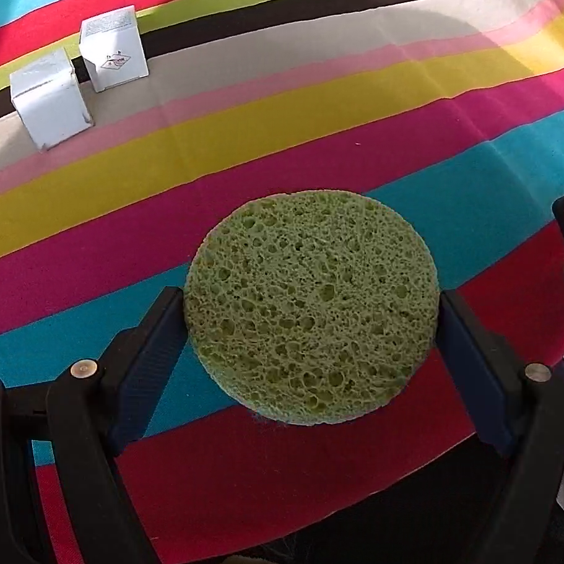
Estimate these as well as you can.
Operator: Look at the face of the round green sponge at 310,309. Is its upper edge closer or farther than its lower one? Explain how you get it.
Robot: Normal (right, down, forward): x=-0.06, y=-0.34, z=-0.94
Result: Farther.
